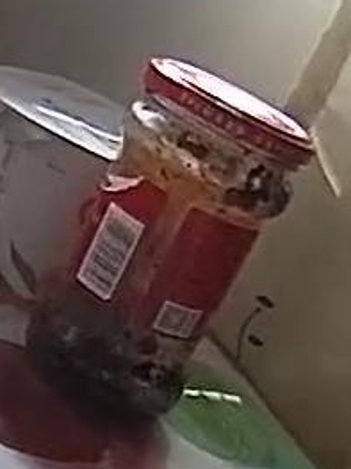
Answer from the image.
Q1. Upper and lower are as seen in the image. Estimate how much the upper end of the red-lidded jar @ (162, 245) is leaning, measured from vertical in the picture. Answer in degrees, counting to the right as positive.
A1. 27

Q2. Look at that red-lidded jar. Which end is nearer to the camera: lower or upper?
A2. the upper end

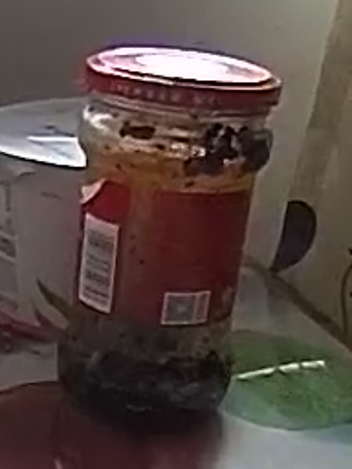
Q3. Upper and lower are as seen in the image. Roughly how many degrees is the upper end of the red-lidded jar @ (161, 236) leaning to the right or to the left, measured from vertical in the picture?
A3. 8 degrees to the right

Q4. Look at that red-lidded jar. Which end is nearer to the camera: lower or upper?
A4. the upper end

